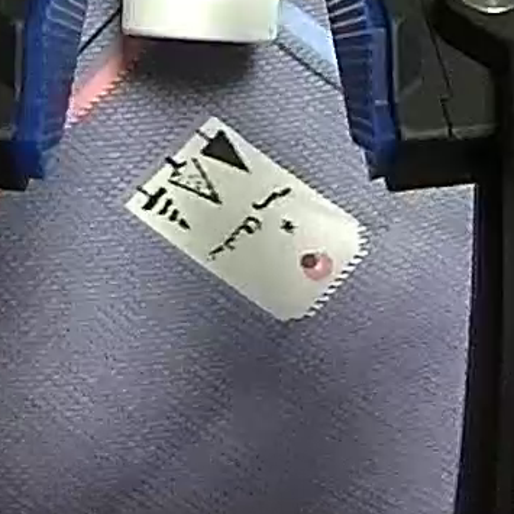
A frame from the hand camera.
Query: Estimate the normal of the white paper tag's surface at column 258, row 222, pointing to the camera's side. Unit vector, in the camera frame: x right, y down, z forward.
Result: x=0.17, y=-0.03, z=-0.98
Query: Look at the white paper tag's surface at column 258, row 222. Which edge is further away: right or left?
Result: The right edge
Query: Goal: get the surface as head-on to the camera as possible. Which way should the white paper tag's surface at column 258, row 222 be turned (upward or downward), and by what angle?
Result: Turn it downward by 4°
